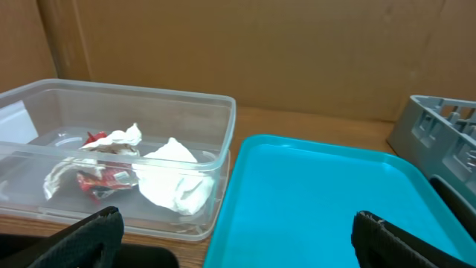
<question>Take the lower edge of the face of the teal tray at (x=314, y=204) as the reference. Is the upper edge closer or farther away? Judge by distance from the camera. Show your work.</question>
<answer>Normal (right, down, forward): (0.07, -0.87, -0.49)
Result: Farther away</answer>
